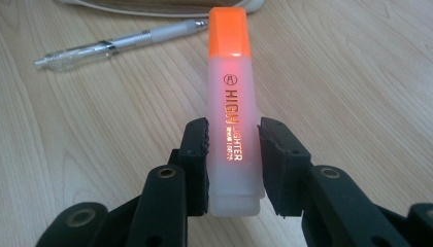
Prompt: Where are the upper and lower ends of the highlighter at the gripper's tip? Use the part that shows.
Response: column 228, row 6 and column 236, row 215

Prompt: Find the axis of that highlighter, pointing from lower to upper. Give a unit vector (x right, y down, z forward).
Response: x=-0.01, y=-0.94, z=0.34

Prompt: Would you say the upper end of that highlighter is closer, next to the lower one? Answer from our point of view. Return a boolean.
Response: false

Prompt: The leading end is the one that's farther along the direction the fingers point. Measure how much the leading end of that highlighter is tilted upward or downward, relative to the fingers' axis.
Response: up by 52 deg

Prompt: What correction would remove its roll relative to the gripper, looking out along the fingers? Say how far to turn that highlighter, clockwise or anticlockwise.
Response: turn it clockwise by 1 deg

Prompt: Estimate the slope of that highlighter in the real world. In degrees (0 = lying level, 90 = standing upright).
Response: 4 deg

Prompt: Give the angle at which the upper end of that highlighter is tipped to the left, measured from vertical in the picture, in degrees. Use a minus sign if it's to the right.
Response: 2

